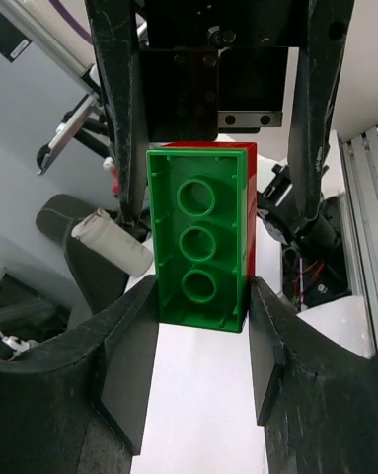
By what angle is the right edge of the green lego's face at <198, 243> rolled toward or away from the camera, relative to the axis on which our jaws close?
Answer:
12° toward
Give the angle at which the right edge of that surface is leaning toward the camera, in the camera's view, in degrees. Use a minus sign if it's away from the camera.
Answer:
16
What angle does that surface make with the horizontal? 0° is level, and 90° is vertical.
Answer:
65°
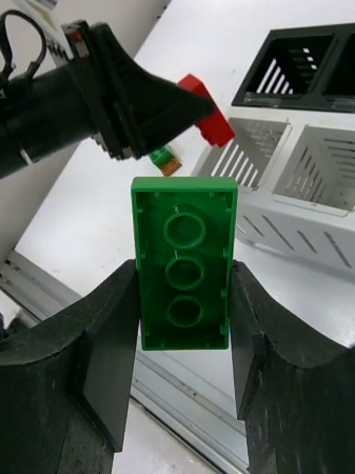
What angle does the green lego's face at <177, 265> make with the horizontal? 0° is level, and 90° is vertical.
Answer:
63°
